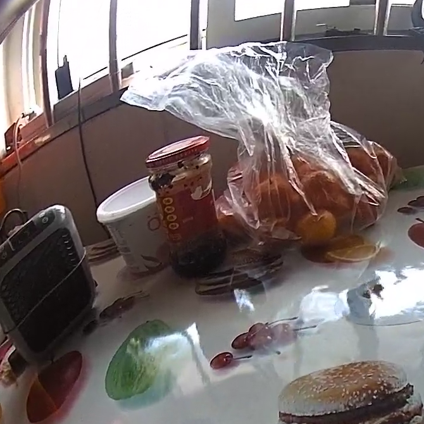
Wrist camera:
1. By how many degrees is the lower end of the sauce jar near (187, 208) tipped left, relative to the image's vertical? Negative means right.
-7
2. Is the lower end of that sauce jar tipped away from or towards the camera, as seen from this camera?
away from the camera
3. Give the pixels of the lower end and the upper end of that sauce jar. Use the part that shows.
(198, 276) and (181, 140)
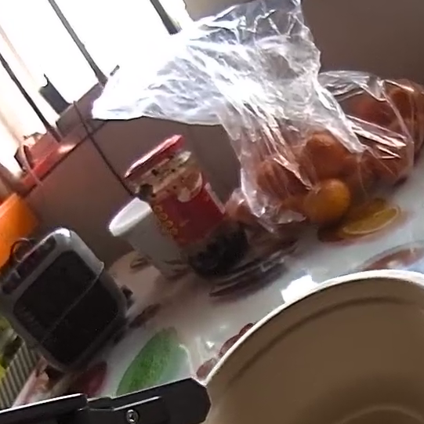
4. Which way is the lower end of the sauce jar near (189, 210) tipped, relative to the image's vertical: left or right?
right
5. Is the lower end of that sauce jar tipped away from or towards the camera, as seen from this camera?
away from the camera
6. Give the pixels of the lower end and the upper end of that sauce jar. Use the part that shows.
(230, 270) and (149, 151)
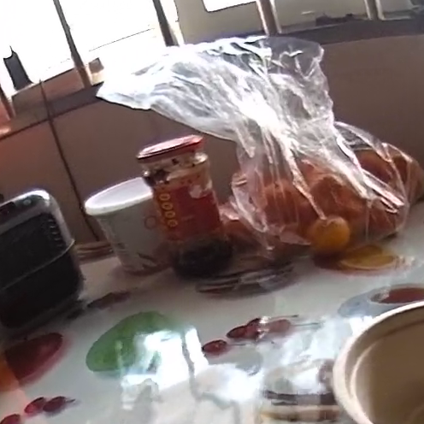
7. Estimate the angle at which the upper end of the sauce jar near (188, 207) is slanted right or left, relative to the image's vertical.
12 degrees left
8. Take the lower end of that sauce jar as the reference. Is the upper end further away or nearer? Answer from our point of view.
nearer
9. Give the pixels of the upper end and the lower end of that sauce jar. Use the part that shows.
(173, 138) and (203, 276)
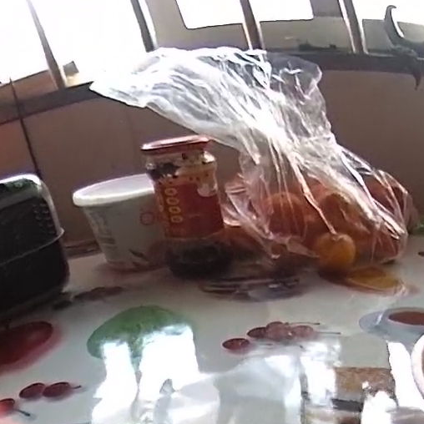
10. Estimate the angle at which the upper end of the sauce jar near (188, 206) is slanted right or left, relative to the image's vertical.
10 degrees left
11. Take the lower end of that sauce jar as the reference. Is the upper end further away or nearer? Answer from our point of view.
nearer
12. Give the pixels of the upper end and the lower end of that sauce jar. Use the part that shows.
(174, 137) and (200, 276)
